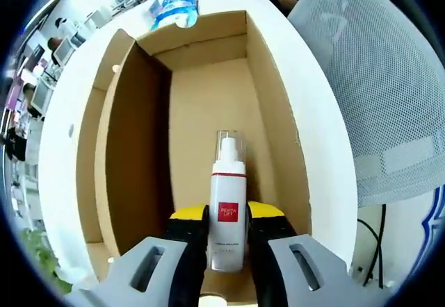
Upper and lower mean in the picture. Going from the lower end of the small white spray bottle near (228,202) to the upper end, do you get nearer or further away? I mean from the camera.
further away
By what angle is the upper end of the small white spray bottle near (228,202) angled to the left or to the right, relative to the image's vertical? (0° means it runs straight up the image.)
2 deg right
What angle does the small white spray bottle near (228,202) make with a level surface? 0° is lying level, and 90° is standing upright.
18 deg
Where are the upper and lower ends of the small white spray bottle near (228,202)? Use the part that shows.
(230,131) and (225,271)
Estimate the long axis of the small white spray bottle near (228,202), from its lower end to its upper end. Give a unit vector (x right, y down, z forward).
(0.06, -0.89, 0.45)
